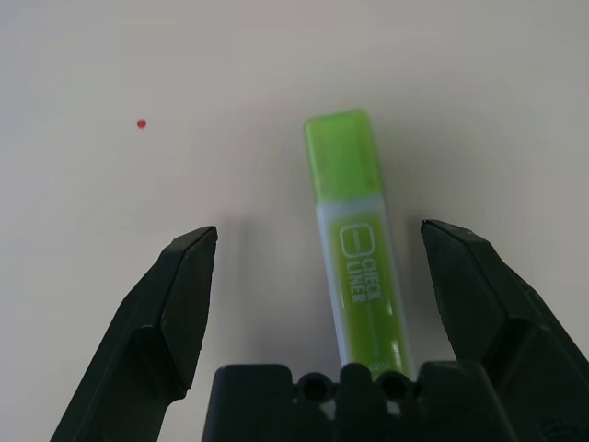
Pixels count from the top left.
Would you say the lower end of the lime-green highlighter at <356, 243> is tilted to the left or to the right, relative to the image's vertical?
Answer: To the right
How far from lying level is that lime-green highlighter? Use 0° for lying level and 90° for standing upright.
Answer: 2°
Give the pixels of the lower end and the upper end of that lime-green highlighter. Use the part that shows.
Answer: <376, 380> and <336, 113>
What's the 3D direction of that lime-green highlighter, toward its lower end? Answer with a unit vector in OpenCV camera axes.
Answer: x=0.13, y=0.98, z=-0.12
